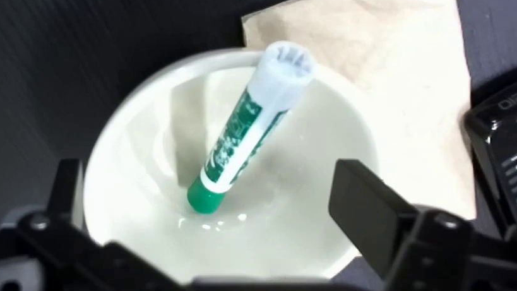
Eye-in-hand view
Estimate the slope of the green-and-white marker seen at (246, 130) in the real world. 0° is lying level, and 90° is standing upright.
32 degrees
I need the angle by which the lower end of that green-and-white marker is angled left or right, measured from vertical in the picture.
32 degrees left
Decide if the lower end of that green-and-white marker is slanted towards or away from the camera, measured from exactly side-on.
Away from the camera
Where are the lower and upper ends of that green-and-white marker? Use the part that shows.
(196, 210) and (298, 45)
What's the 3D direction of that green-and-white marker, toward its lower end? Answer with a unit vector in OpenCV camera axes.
(-0.34, 0.50, 0.80)
